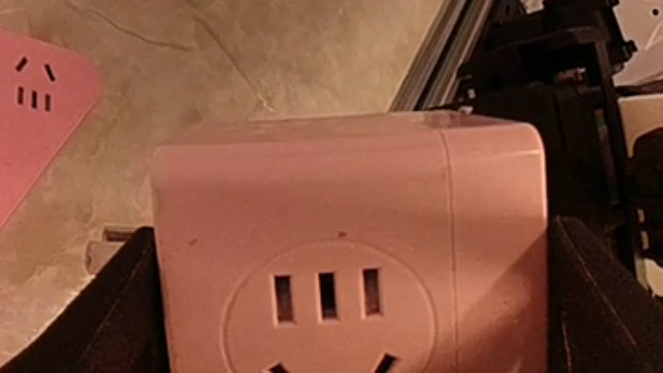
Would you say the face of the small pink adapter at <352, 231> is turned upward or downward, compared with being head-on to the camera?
Downward.
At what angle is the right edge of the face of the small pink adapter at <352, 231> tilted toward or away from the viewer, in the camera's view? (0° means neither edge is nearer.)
Away from the viewer by 8 degrees.
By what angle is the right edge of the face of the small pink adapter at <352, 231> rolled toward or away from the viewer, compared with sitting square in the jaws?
Away from the viewer by 8 degrees.
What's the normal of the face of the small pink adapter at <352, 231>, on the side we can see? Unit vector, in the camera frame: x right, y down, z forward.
x=0.10, y=0.14, z=-0.98
